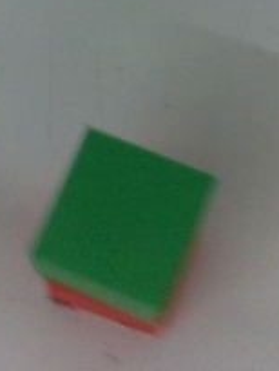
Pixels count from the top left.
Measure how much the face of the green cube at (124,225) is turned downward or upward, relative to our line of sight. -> Up by 7 deg.
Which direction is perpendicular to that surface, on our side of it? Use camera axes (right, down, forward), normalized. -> (0.06, -0.17, -0.98)
